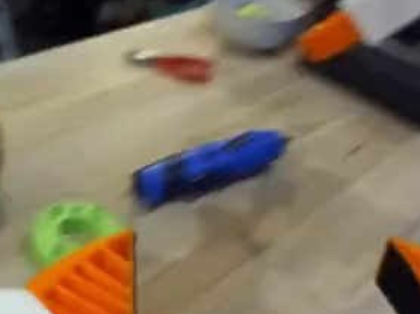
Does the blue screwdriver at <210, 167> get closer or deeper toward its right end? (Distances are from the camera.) Deeper
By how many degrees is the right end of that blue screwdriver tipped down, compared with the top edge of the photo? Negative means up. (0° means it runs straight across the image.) -18
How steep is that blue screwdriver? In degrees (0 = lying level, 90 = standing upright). 3 degrees
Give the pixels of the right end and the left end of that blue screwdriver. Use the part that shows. <289, 141> and <134, 192>
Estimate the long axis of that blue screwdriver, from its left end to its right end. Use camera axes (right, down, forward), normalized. [0.78, -0.25, 0.57]
